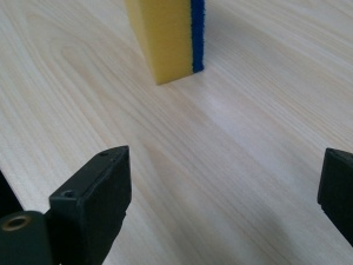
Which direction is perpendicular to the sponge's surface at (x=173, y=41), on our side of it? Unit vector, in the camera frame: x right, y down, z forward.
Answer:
x=0.31, y=0.80, z=-0.52
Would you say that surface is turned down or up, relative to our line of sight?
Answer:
down
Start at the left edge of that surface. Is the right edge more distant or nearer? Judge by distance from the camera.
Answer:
more distant
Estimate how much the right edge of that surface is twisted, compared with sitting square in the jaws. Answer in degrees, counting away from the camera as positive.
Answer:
21
